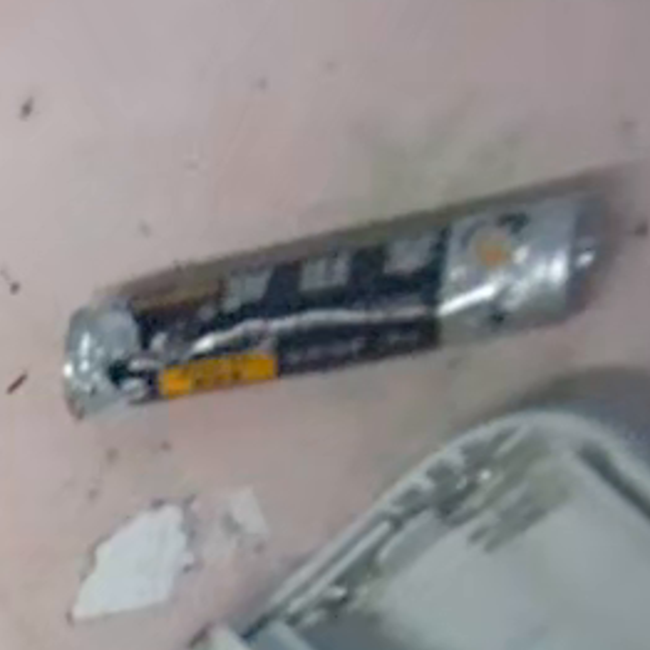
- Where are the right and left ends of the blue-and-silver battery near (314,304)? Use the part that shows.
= (605,238) and (63,362)
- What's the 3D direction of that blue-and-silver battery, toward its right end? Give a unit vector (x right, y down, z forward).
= (0.99, -0.08, -0.12)
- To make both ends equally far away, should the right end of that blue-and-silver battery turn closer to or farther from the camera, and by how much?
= Turn it 7 deg farther from the camera
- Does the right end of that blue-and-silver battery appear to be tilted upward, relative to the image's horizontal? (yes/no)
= Yes
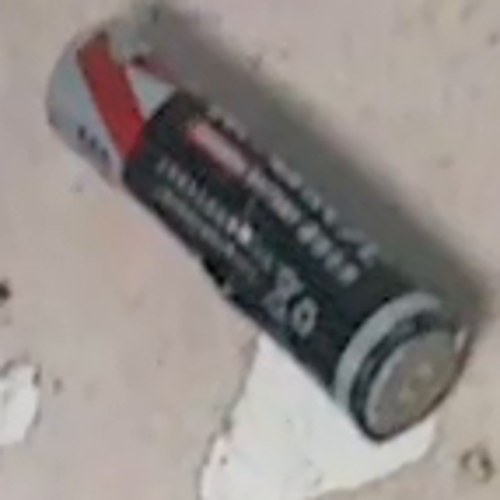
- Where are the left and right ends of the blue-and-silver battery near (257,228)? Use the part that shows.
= (67,54) and (442,399)
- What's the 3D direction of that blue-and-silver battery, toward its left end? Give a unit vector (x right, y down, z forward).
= (-0.62, -0.52, 0.59)
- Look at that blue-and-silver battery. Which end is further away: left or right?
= Left
